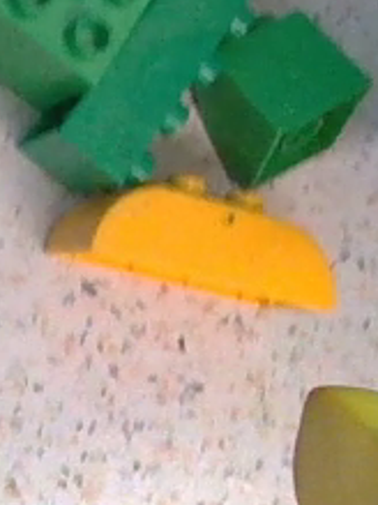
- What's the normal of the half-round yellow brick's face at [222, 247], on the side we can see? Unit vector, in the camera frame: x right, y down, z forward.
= [0.46, 0.02, -0.89]
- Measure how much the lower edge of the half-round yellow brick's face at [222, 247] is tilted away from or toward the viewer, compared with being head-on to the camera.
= 1 deg away
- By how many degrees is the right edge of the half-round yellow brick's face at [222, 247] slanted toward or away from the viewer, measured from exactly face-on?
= 29 deg away
